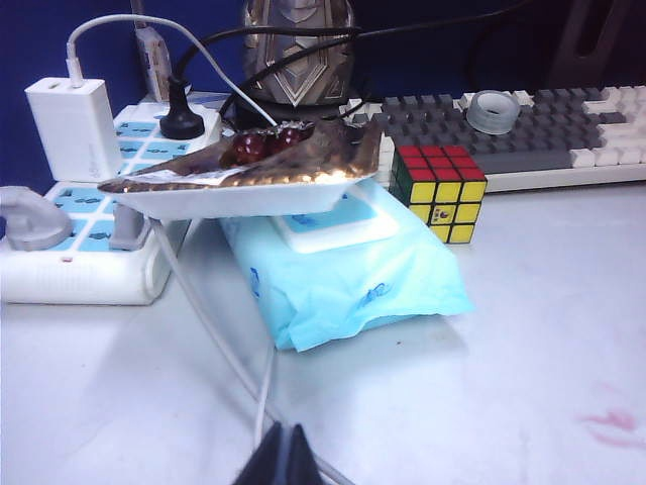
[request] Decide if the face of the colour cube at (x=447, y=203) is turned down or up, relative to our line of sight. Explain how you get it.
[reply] Normal (right, down, forward): (0.04, 0.61, -0.79)
Result: Down.
